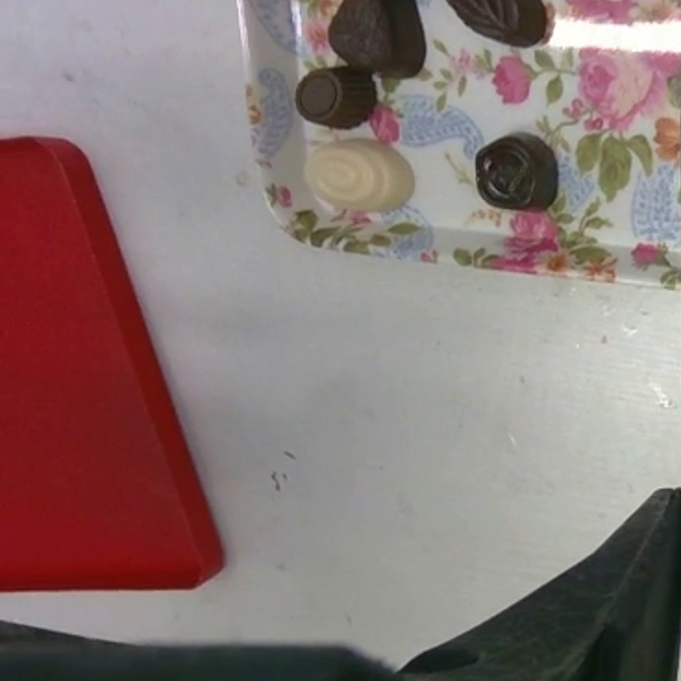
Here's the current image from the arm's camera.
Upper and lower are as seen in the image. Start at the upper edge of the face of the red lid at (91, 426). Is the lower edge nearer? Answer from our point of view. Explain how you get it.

Normal (right, down, forward): x=-0.59, y=0.25, z=-0.77
Result: No

